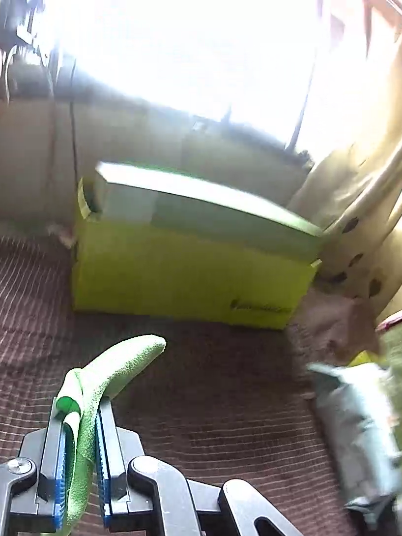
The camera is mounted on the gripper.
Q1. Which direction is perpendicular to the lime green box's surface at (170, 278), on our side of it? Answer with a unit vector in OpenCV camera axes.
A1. (0.34, 0.50, -0.80)

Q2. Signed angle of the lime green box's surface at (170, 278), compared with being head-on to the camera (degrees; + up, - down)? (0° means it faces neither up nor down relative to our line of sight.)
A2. -33

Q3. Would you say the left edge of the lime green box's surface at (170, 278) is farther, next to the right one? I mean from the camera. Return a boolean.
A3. false

